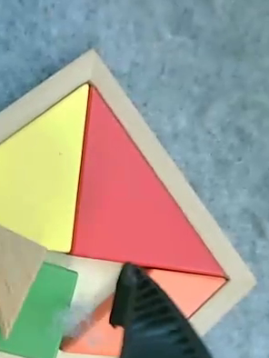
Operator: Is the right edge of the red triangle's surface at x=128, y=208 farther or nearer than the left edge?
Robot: Farther
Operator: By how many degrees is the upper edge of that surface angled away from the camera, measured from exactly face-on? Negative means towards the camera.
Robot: 5
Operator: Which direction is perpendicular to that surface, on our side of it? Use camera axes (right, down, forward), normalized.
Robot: [0.51, -0.14, -0.85]
